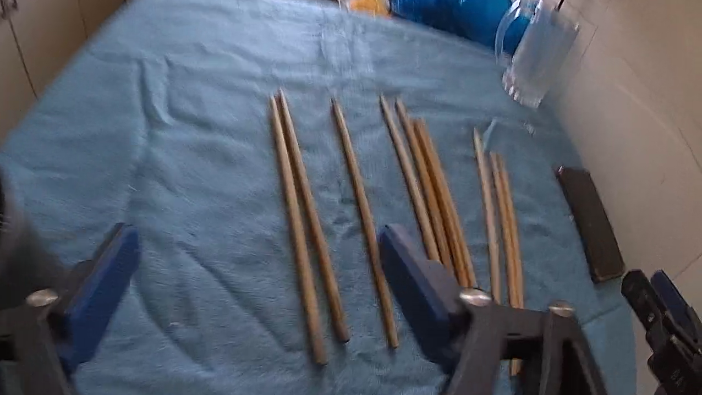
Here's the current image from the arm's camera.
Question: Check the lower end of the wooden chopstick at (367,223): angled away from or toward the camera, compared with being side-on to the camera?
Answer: Toward.

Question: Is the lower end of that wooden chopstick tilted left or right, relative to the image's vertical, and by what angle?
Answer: 13 degrees right.

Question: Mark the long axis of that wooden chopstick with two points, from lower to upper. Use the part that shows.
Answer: (392,349) and (333,99)

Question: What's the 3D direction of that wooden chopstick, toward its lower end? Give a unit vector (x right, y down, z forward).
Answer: x=0.21, y=0.84, z=-0.50

